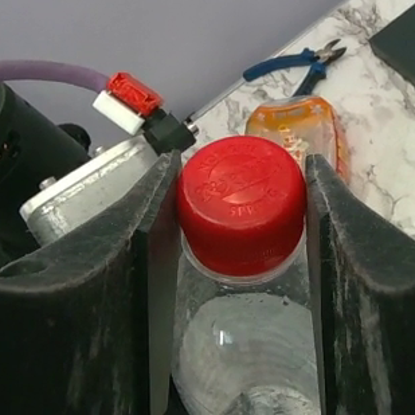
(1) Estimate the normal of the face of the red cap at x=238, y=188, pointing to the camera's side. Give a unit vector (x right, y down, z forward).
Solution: x=-0.12, y=-0.53, z=-0.84
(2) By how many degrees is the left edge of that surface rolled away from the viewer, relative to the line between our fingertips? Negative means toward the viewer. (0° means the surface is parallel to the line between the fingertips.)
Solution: 1
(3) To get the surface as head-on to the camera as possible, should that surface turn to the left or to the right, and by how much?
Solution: turn it 5° to the right
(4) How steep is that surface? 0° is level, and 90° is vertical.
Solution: 23°
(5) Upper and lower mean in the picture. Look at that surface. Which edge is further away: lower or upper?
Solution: the upper edge
